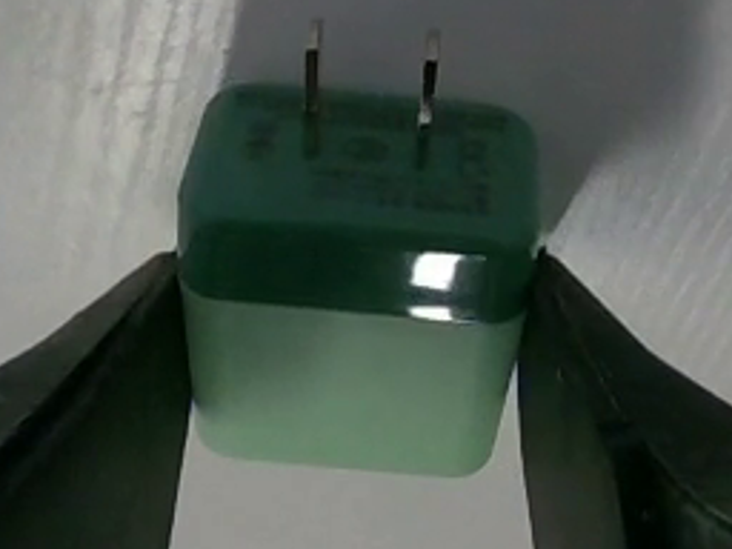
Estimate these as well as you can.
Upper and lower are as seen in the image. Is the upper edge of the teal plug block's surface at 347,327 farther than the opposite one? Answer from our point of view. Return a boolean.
false

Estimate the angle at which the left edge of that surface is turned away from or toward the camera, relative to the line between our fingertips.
away from the camera by 2 degrees

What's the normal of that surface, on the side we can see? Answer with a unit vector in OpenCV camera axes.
x=-0.07, y=0.67, z=-0.74

